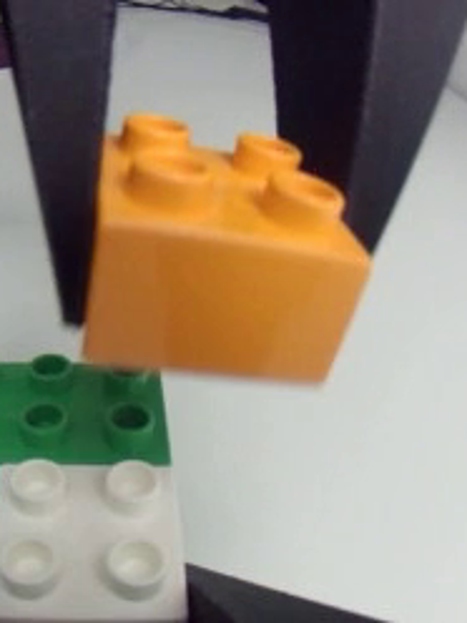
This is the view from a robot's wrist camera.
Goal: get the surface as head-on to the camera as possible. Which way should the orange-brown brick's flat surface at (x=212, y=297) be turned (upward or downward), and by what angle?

Turn it upward by 26 deg.

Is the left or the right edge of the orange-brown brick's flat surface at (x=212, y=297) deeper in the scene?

The right edge.

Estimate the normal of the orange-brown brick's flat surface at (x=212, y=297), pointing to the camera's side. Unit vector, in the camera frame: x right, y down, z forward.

[0.20, 0.45, -0.87]

